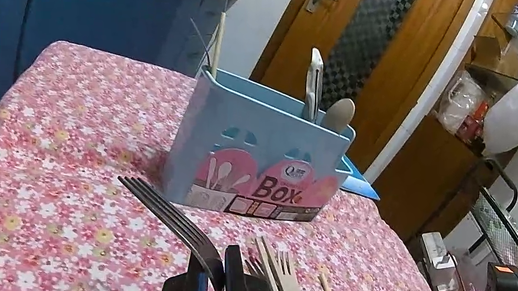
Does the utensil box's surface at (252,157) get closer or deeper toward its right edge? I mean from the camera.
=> deeper
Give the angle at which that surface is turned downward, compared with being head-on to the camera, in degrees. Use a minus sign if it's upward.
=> 35
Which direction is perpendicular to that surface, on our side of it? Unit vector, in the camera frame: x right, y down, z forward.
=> [0.26, 0.52, -0.81]
